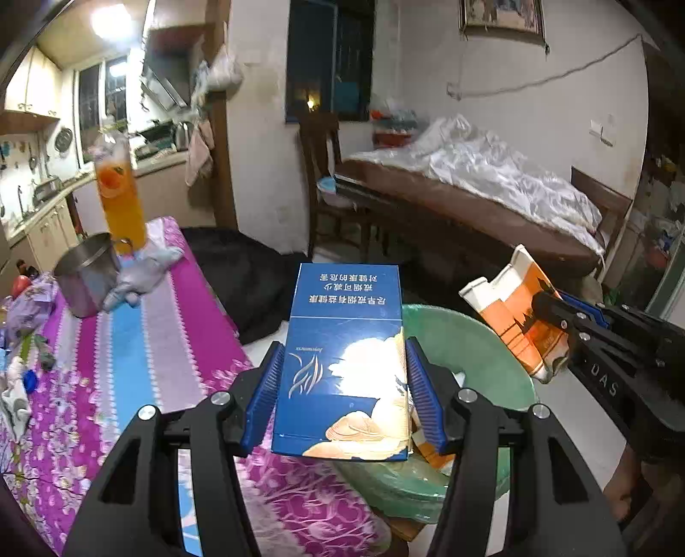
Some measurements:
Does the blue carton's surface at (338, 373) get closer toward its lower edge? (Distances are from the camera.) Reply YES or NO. YES
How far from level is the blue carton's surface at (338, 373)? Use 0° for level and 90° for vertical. 18°.
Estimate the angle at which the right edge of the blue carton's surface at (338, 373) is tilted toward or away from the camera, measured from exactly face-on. Toward by 3°.
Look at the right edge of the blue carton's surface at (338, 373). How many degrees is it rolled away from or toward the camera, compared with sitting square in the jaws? Toward by 2°.
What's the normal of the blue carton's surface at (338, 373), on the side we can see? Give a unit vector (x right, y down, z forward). (-0.03, -0.63, -0.78)
